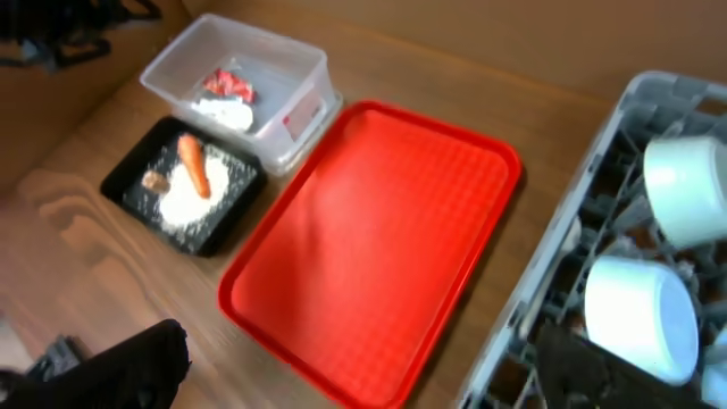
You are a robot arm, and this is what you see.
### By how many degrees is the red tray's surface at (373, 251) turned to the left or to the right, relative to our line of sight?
left by 11 deg

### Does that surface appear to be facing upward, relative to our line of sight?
yes

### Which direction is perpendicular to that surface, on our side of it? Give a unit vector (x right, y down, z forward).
x=-0.21, y=-0.45, z=-0.87

